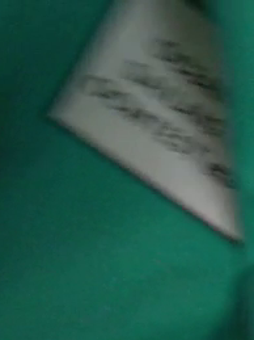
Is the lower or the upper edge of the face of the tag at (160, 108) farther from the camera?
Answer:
Upper.
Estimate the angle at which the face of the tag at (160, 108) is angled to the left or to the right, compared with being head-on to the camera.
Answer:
7 degrees left.
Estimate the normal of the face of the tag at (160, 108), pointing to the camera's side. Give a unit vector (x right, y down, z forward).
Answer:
[-0.18, -0.30, -0.94]
